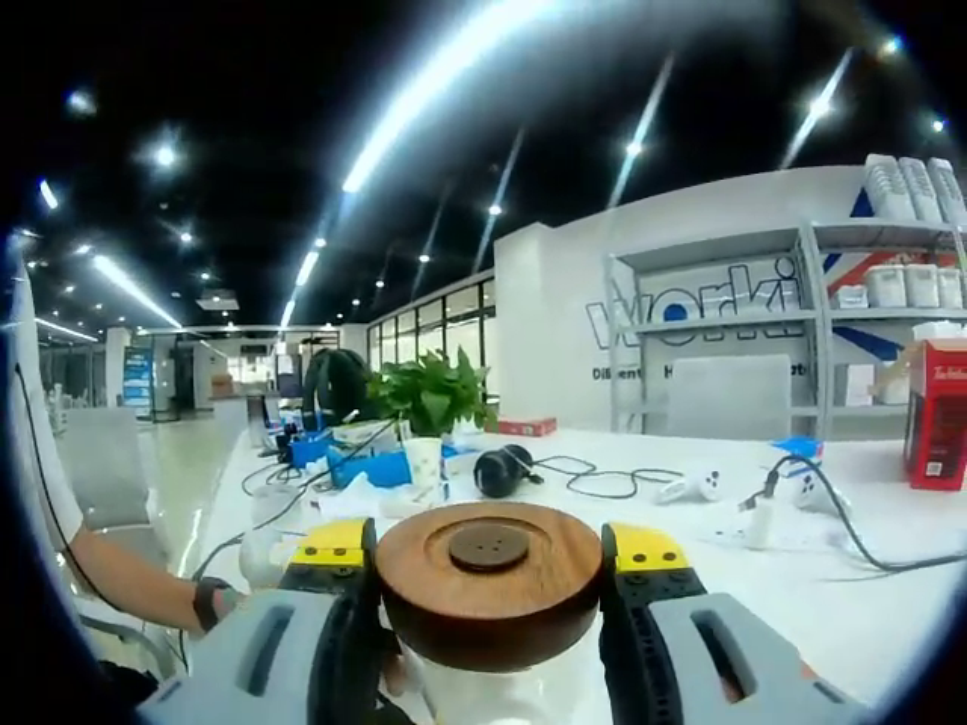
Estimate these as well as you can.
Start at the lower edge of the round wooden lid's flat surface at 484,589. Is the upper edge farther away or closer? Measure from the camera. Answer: Farther away
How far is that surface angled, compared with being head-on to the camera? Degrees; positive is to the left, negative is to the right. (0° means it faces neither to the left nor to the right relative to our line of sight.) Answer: 2
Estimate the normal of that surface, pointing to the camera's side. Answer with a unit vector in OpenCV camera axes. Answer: x=-0.01, y=-1.00, z=-0.08
